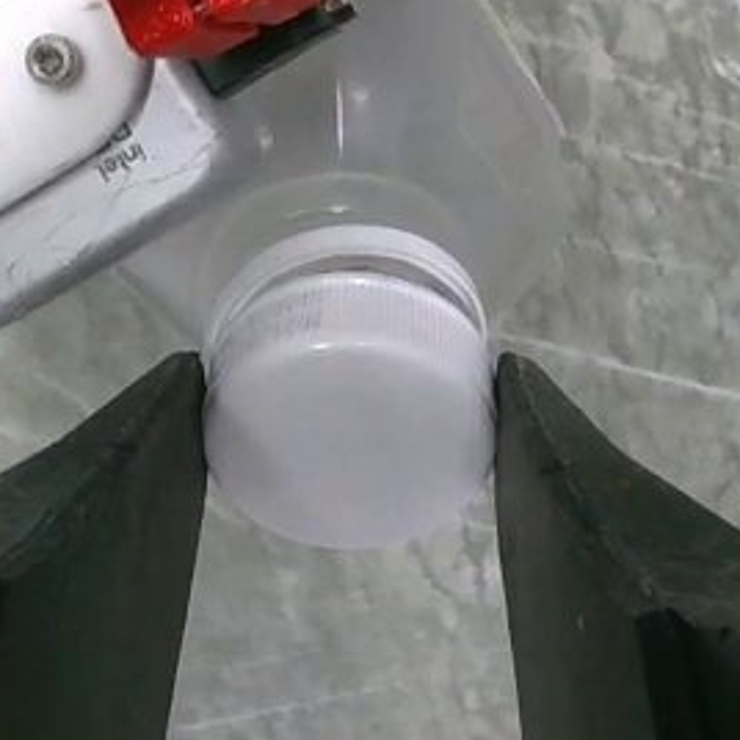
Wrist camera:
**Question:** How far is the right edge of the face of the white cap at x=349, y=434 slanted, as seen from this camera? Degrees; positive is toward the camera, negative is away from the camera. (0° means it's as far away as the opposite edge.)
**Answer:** 2

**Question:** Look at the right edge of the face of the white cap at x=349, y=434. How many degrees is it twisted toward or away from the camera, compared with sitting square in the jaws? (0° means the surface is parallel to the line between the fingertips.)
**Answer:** 0°

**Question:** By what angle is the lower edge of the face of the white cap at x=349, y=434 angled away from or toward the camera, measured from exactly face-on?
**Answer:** 37° away from the camera

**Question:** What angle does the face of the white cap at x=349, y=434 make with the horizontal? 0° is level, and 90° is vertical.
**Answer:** 12°

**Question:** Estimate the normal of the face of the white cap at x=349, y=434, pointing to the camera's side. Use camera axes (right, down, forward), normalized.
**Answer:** [-0.02, 0.55, -0.83]

